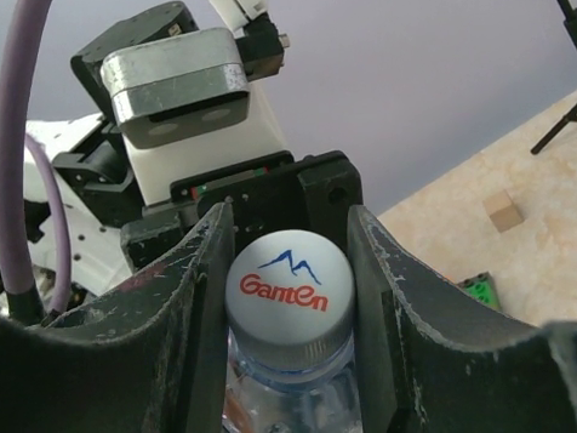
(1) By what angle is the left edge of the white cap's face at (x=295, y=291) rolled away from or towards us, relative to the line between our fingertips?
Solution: Away from us by 4°
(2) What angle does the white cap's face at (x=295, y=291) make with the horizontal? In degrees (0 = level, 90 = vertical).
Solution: 38°
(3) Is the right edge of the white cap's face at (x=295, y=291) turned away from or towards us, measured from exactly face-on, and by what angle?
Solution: Towards us by 5°
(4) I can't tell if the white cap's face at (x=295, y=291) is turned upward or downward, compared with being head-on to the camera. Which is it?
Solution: Upward
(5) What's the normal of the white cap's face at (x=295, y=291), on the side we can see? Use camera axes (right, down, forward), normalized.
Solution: (-0.08, -0.55, -0.83)
